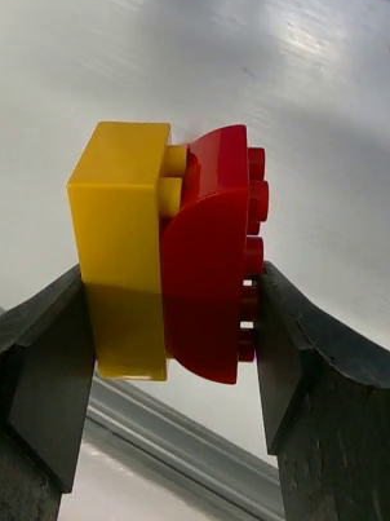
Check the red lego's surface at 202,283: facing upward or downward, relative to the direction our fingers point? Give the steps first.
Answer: Normal (right, down, forward): [-0.05, 0.63, -0.78]
Fingers: [0.01, -0.83, 0.56]
Result: Up.
